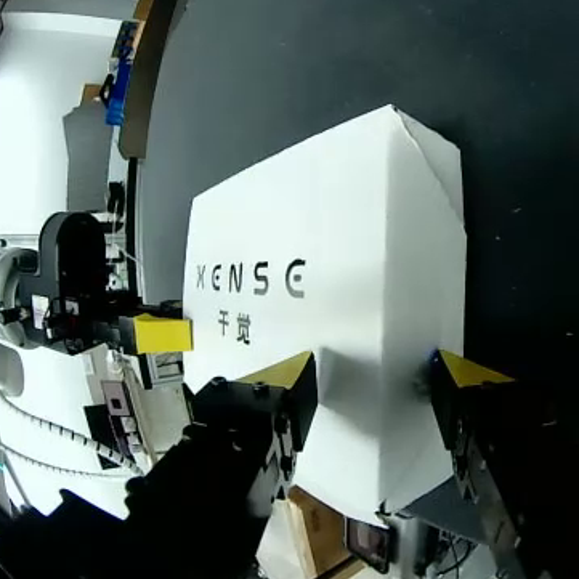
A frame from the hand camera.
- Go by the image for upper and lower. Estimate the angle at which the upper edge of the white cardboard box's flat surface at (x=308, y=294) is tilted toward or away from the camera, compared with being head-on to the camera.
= toward by 2°
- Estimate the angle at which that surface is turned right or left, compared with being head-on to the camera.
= left by 52°
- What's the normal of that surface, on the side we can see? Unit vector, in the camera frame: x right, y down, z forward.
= x=-0.82, y=0.01, z=-0.57
